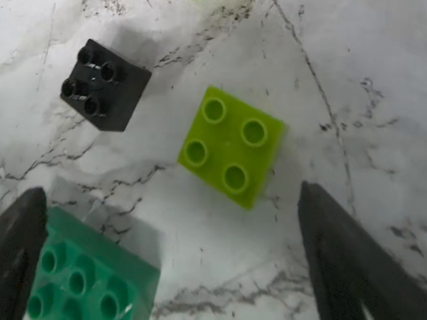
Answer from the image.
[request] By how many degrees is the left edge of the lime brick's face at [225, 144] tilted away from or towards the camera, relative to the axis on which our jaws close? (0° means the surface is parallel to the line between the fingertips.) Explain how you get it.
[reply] Normal (right, down, forward): (-0.29, 0.07, -0.95)
Line between the fingertips: (0.99, -0.01, 0.12)
Result: 24° away.
